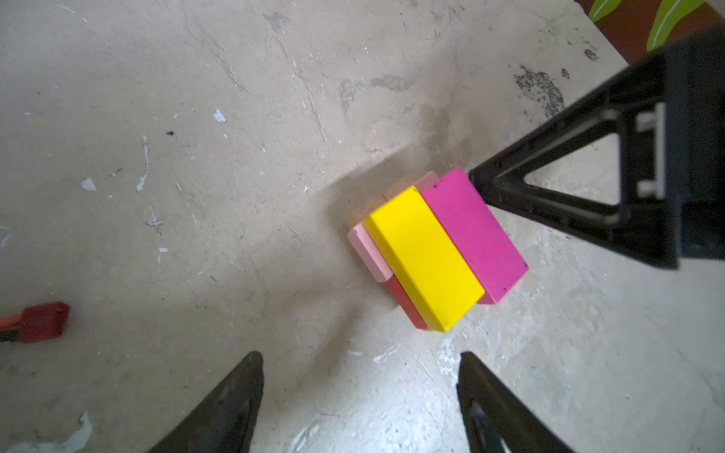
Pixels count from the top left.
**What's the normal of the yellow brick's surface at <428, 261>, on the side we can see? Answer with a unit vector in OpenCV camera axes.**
(0.25, -0.25, -0.94)

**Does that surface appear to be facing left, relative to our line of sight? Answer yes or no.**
no

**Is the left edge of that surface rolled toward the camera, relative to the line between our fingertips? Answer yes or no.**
yes

